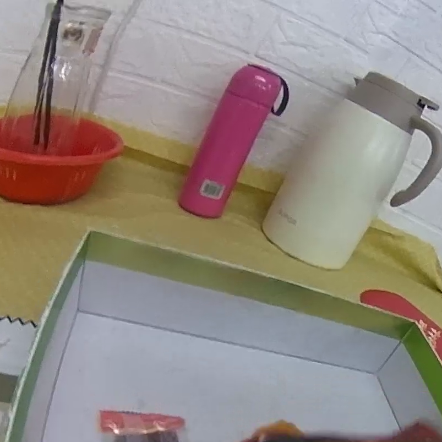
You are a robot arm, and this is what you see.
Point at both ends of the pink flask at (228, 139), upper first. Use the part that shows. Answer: (266, 68) and (196, 214)
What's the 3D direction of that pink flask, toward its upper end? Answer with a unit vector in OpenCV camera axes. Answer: [0.36, -0.88, -0.31]
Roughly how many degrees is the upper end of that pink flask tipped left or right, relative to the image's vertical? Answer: right by 26 deg
